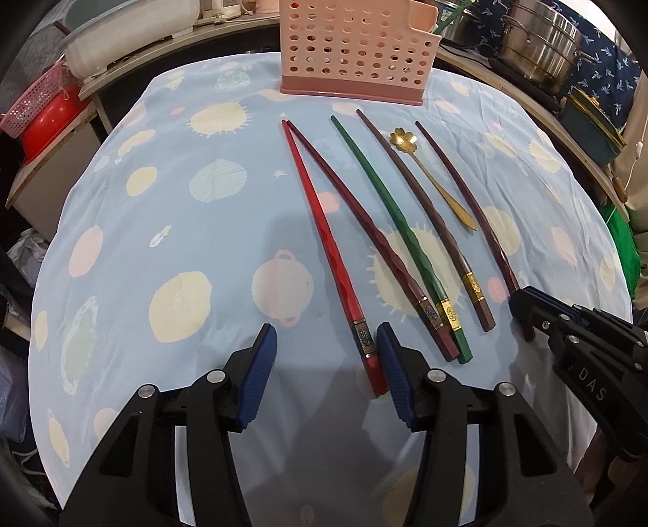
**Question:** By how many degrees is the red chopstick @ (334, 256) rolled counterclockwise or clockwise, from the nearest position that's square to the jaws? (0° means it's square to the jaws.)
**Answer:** counterclockwise by 23°

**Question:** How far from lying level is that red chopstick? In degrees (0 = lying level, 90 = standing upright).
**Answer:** 1°

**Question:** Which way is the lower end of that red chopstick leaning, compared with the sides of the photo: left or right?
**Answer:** right

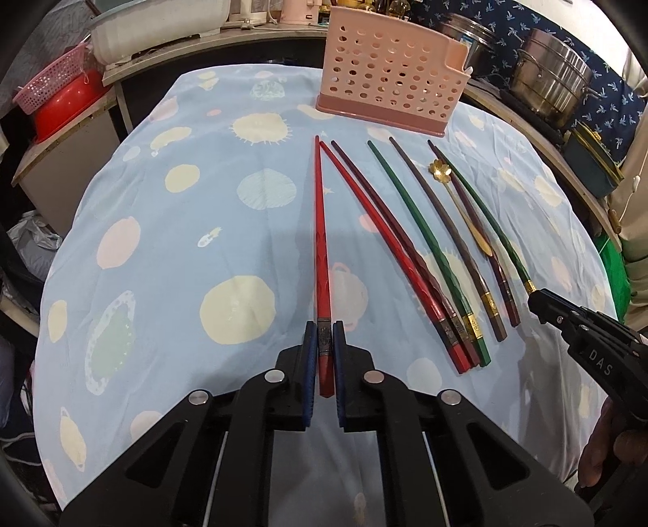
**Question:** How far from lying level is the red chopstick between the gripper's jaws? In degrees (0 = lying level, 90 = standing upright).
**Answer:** 6°

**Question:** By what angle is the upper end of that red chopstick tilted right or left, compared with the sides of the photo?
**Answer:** left by 2°

